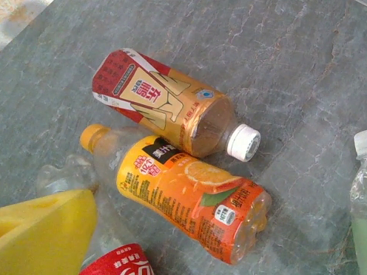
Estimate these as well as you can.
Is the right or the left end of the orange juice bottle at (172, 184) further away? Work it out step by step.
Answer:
Ends: left (82, 132); right (261, 235)
Axis, right to left (right, down, forward): [-0.74, -0.36, 0.56]
Result: Left
